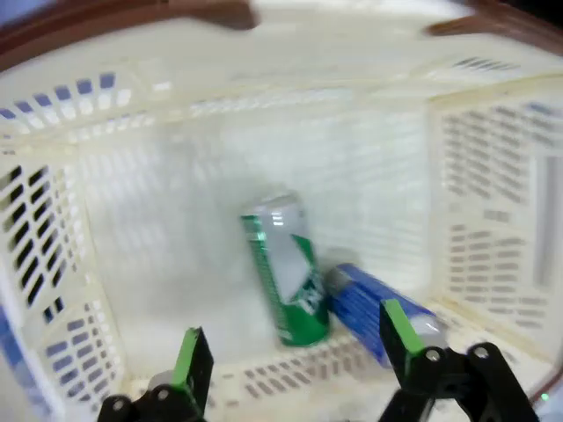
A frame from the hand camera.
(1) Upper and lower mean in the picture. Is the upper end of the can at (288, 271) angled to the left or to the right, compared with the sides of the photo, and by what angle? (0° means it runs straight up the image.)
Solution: Left by 13°
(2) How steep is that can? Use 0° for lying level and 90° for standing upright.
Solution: 4°
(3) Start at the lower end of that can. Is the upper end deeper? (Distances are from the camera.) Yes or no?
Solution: No
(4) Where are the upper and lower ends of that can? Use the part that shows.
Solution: (271, 197) and (306, 345)
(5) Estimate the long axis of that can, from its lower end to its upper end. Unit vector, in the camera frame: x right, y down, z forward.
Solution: [-0.22, -0.96, -0.14]
